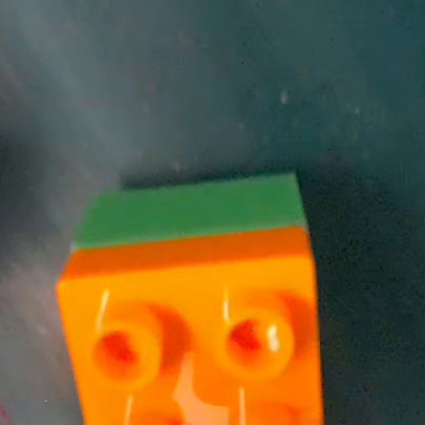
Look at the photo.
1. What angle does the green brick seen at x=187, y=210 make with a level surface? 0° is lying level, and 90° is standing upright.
1°
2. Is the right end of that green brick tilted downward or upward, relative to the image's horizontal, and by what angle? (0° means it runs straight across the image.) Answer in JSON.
{"direction": "up", "degrees": 6}
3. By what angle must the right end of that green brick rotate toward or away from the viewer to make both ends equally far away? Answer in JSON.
{"turn": "away", "degrees": 3}
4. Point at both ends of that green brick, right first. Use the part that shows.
x=304, y=198 and x=71, y=223
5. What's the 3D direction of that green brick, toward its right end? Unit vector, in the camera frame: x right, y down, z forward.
(1.00, -0.10, -0.01)
